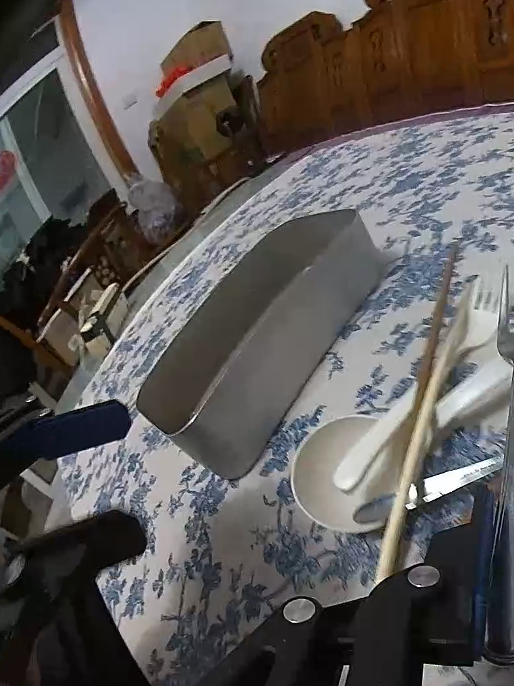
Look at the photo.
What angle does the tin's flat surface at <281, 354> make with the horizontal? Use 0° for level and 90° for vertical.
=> 90°
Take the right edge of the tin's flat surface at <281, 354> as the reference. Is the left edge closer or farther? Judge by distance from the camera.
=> closer
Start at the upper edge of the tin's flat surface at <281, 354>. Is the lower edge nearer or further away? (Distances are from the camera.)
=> further away
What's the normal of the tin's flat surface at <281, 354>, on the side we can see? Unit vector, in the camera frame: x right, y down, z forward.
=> [0.52, 0.10, -0.85]
